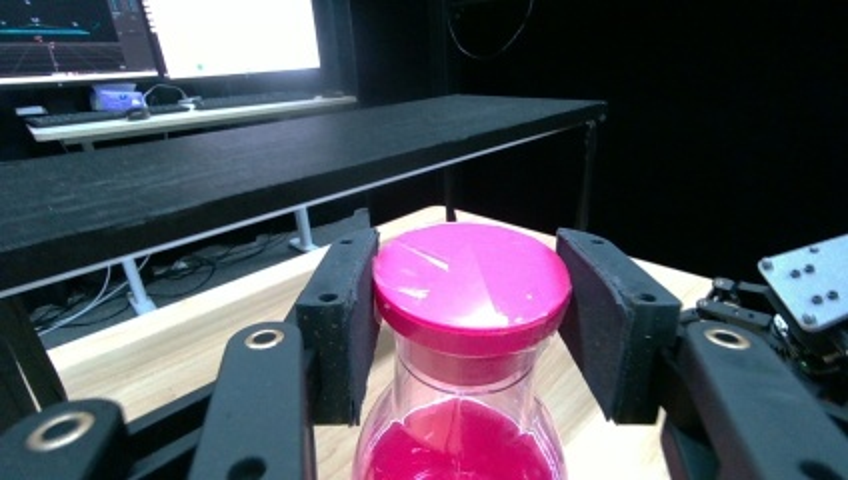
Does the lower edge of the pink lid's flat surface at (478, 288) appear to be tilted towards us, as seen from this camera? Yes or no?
yes
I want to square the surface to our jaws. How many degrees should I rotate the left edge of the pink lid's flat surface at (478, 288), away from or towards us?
turn it 1 degree away from us
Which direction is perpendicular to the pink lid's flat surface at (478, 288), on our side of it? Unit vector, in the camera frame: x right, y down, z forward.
[0.01, -0.91, -0.41]
